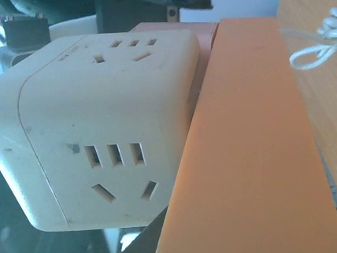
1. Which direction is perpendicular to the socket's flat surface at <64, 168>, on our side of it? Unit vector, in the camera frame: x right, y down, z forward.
[-0.14, 0.53, -0.84]
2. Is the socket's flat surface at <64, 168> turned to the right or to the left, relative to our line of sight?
To the left
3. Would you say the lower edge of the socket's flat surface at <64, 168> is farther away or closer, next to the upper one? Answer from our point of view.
Farther away
